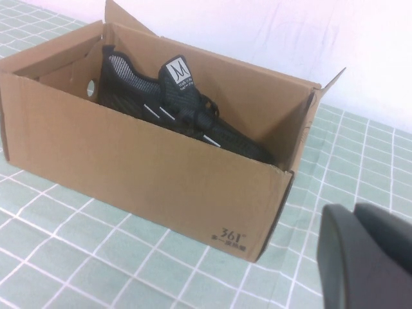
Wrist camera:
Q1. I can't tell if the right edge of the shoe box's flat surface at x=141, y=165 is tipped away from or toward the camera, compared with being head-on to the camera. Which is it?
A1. toward

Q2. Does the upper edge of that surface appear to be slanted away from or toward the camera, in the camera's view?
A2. toward

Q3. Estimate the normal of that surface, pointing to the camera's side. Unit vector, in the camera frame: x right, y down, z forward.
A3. x=-0.36, y=0.52, z=-0.77

